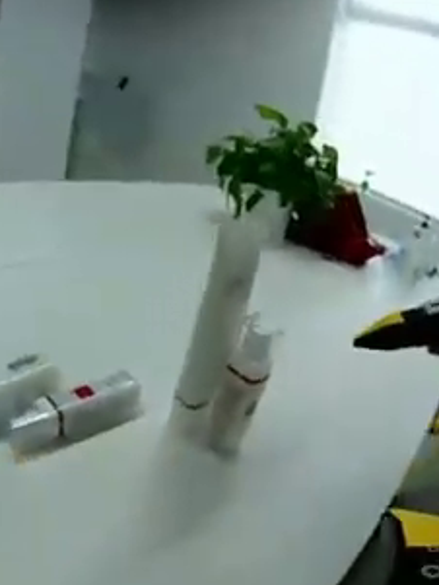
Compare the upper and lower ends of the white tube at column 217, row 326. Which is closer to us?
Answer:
upper
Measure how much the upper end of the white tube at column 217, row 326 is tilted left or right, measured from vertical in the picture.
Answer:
18 deg right
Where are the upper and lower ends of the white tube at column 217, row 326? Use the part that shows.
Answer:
column 249, row 219 and column 181, row 432
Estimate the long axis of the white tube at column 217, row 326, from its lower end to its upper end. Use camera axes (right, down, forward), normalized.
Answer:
x=0.28, y=-0.91, z=-0.31
